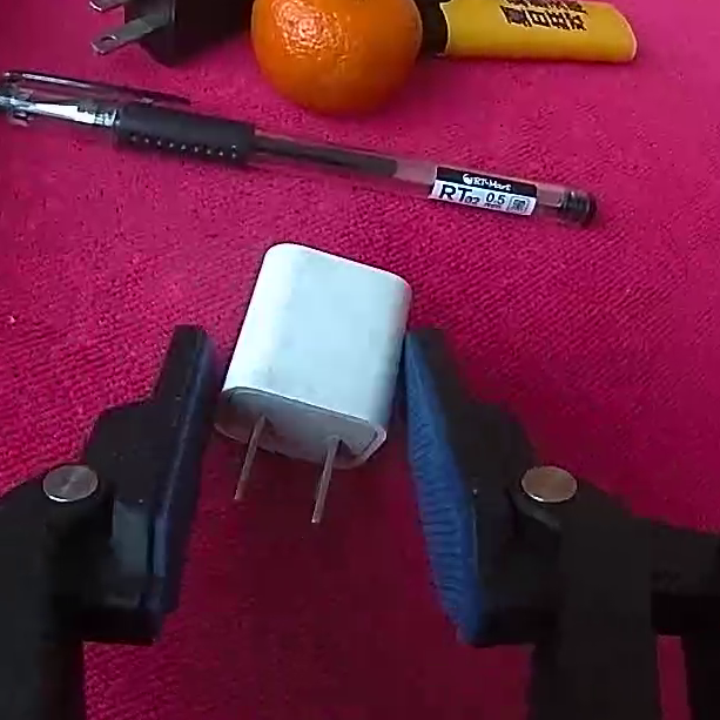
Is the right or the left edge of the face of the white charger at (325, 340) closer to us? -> The left edge.
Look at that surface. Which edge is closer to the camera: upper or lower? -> The lower edge.
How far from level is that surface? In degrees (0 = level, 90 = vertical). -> 1 degree.
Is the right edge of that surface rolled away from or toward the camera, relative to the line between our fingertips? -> Away from the camera.
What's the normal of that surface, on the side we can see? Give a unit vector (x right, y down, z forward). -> (0.24, -0.43, -0.87)
